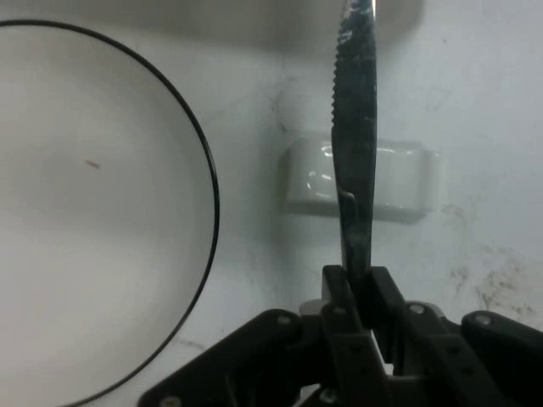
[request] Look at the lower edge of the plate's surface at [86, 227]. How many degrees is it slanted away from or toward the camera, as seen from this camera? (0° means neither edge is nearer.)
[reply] toward the camera by 3°
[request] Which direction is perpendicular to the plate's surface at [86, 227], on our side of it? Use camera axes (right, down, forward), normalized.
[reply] x=0.01, y=-0.09, z=-1.00
